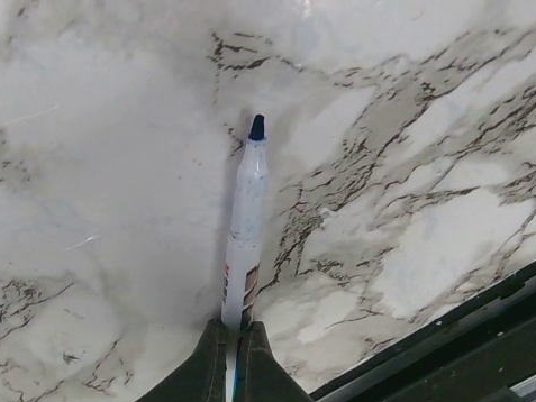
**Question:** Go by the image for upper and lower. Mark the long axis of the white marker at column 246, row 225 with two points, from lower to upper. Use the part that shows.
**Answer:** column 234, row 331 and column 259, row 114

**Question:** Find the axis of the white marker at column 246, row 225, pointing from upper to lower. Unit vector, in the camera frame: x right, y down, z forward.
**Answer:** x=-0.13, y=0.89, z=0.44

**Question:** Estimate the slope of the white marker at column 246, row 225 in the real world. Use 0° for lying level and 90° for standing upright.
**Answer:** 3°

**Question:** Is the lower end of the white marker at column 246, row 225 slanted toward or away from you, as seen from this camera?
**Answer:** away

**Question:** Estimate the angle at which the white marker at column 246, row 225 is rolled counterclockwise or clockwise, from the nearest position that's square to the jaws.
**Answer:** 7° CW

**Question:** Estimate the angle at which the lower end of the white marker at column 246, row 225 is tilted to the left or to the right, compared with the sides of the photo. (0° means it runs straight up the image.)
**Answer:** 6° left

